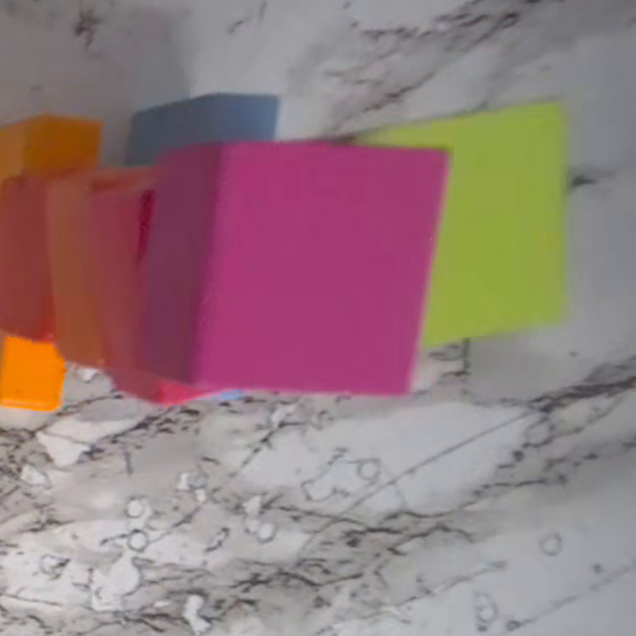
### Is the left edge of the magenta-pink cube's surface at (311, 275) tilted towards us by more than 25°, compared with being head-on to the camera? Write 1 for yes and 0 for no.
1

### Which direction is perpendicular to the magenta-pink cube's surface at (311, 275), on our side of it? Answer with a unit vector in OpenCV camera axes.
[0.62, 0.12, -0.78]

